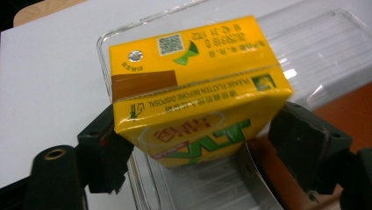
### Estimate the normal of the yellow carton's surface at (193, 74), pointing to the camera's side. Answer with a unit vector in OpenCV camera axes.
x=-0.08, y=-0.38, z=-0.92

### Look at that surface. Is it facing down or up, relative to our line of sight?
up

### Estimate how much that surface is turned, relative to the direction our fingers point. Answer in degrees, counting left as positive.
6

